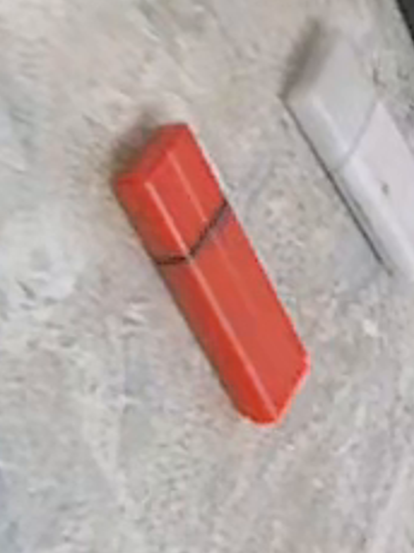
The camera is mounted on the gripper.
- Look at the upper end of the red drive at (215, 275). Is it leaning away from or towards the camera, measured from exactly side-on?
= Towards the camera.
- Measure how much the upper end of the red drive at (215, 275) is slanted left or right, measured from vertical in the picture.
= 29° left.
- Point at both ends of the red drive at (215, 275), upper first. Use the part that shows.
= (141, 139) and (289, 411)
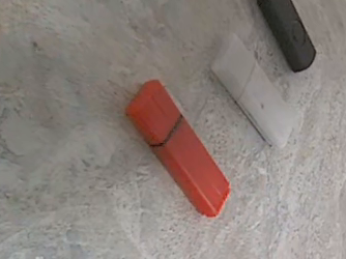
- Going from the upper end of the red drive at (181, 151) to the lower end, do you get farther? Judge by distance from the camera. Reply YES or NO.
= YES
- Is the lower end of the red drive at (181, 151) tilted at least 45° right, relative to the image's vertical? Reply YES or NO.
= NO
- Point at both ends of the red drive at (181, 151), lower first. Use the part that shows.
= (222, 211) and (138, 88)
